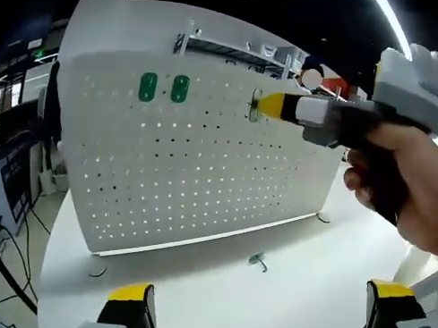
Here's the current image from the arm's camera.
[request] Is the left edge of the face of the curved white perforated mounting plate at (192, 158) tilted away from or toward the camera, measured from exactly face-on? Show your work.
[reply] Normal (right, down, forward): x=0.39, y=0.36, z=-0.85
Result: Toward.
